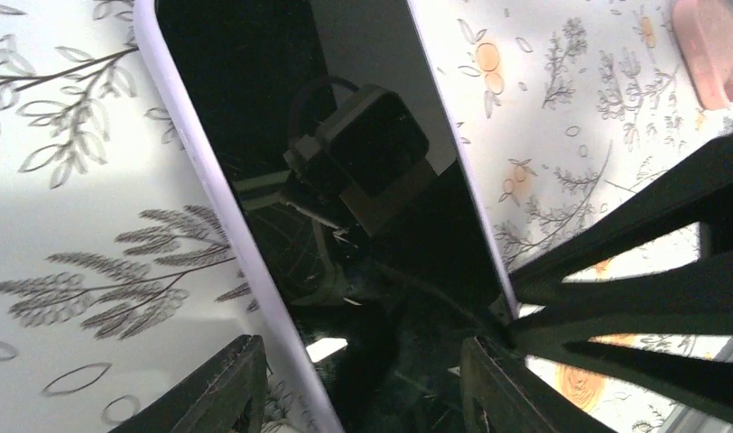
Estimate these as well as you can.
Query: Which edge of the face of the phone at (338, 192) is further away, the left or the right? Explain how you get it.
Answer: Normal (right, down, forward): x=0.51, y=-0.02, z=-0.86
Result: right
